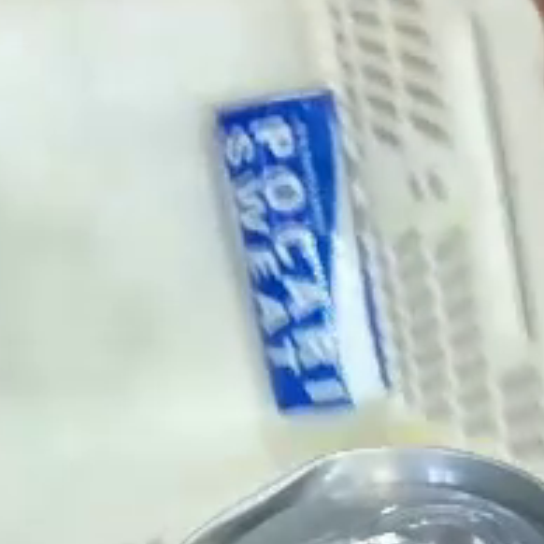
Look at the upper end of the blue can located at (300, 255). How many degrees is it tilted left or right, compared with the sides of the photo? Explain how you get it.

Ends: upper (270, 98); lower (331, 413)
Result: 11° left

